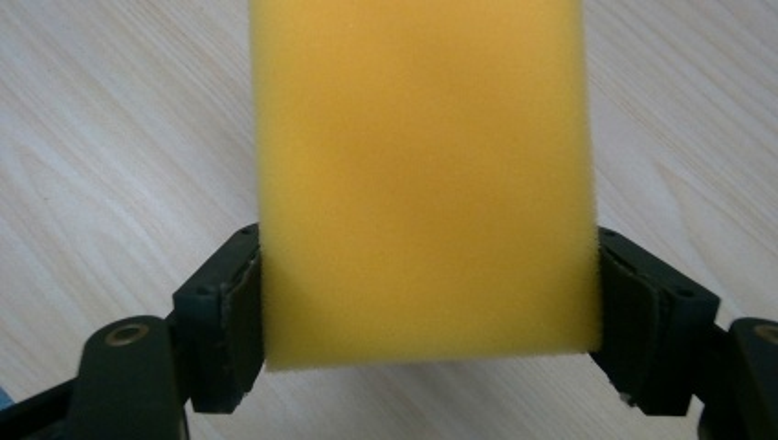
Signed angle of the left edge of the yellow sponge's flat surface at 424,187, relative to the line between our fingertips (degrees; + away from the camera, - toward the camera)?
1

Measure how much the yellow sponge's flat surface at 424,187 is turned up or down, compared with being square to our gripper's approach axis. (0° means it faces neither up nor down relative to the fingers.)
18° up

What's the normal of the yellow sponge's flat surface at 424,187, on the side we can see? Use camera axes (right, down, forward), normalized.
[-0.01, -0.01, -1.00]

